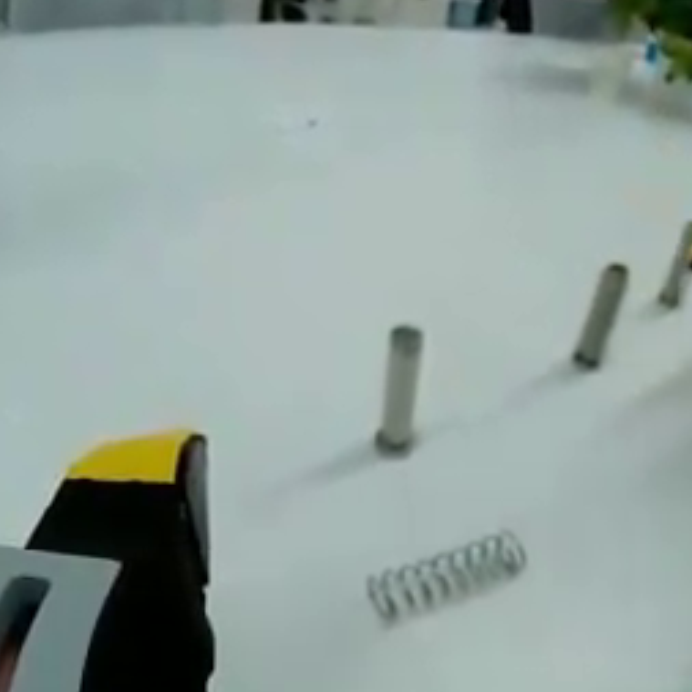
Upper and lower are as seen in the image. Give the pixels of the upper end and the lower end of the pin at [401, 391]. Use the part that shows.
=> [409, 326] and [394, 456]
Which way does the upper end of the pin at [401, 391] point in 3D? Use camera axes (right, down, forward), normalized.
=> [0.05, -0.77, -0.64]
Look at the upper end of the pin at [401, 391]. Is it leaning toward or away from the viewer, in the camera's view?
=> toward
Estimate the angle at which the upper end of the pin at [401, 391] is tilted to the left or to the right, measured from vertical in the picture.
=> 7 deg right
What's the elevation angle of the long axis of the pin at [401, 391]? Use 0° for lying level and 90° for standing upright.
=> 89 deg
